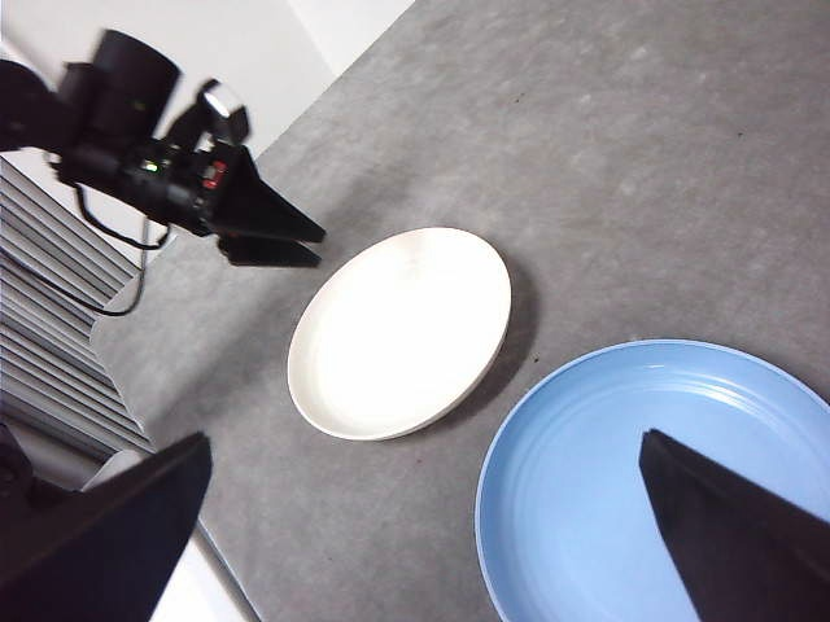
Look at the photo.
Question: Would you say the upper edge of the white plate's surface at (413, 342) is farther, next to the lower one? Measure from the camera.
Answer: yes

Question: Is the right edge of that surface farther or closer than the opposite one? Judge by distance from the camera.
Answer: closer

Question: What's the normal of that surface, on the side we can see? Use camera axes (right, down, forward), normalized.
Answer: x=-0.50, y=-0.57, z=-0.65

